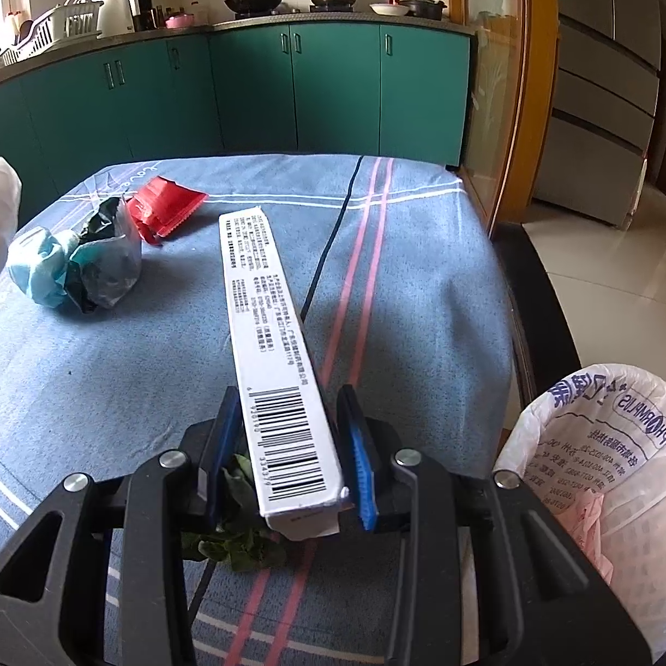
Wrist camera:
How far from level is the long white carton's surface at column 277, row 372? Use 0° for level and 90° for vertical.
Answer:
5°
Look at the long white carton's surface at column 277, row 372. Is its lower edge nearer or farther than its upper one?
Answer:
nearer
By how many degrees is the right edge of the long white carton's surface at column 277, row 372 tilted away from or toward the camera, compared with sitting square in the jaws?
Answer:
1° toward
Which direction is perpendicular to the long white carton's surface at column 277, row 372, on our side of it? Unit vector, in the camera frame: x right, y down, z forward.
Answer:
[0.08, -0.60, -0.80]
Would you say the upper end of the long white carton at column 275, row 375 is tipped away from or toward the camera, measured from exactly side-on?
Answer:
away
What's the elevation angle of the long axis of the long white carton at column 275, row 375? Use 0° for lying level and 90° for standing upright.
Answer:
5°
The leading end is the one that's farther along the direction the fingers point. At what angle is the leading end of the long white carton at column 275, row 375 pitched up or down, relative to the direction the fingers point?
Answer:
34° up
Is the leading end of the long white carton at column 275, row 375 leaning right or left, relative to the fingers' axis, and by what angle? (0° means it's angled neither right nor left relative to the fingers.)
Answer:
14° left
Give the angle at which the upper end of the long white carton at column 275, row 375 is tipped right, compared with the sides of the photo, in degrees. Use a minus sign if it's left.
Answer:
-12
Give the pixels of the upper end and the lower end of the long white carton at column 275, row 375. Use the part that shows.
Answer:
column 243, row 208 and column 312, row 539
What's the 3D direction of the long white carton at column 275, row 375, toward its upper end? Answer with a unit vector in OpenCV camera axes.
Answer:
[-0.27, -0.78, 0.56]
